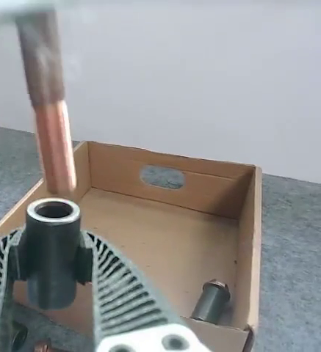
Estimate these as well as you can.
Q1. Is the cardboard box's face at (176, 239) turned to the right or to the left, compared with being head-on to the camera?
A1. Right

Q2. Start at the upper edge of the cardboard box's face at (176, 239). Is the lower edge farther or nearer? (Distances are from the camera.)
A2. Nearer

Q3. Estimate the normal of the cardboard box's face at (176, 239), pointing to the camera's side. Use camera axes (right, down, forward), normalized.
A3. [0.07, -0.85, -0.51]

